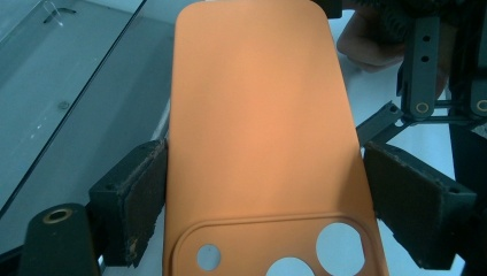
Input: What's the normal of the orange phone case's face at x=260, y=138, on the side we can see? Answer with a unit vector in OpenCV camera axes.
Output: x=0.02, y=-0.38, z=-0.92
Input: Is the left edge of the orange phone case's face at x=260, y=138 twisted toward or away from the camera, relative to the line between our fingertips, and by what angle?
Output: 1° toward
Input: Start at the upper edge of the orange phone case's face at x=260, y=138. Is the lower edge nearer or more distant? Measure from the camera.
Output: Nearer
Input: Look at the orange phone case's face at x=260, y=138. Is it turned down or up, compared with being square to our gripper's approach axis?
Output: Up
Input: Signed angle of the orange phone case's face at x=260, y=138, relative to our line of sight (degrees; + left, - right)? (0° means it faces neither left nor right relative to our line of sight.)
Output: -5
